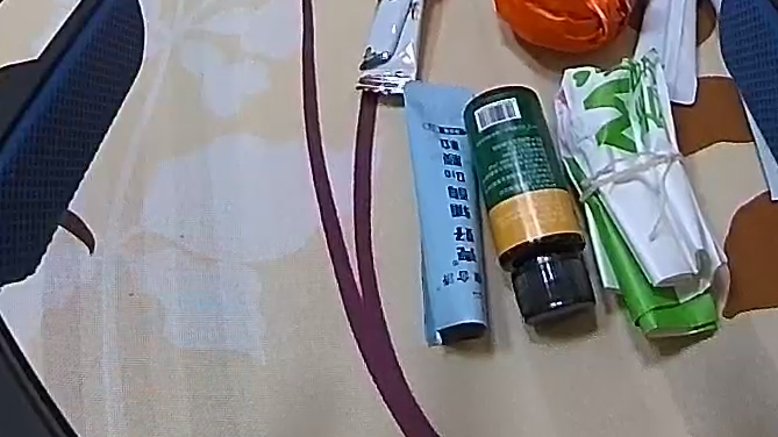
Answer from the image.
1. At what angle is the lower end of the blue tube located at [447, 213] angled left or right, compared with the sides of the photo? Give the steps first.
Ends: lower [462, 344]; upper [433, 80]
Result: Right by 6 degrees.
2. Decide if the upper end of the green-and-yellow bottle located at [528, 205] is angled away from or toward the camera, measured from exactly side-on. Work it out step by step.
Ends: upper [491, 88]; lower [565, 320]
Axis, lower to upper (right, down, forward): x=-0.17, y=-0.93, z=0.33
Result: Away.
